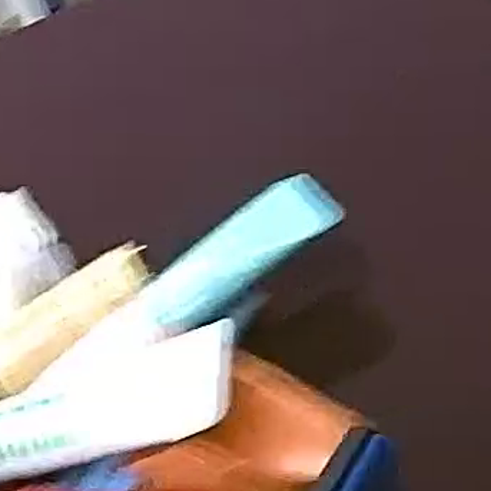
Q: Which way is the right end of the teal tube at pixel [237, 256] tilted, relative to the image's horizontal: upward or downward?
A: Upward
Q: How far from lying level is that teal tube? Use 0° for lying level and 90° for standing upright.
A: 4 degrees
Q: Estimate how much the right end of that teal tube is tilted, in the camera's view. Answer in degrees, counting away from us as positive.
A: 6
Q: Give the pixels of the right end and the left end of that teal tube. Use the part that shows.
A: [327, 188] and [149, 326]
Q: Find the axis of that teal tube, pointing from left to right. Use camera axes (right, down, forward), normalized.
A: [0.80, -0.58, 0.12]
